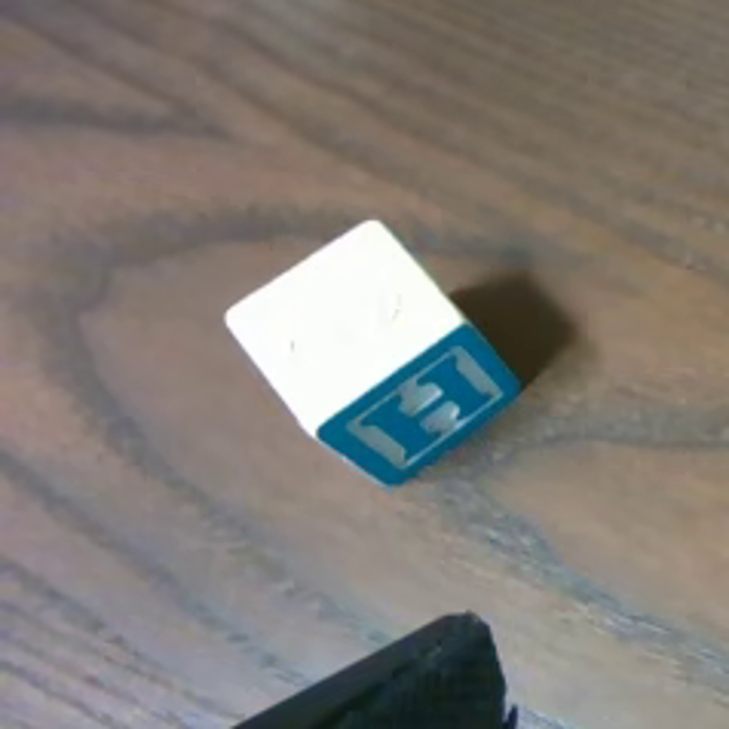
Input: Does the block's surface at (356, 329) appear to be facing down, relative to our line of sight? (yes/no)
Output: No
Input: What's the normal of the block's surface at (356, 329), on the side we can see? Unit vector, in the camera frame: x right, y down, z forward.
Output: (-0.40, -0.42, -0.82)
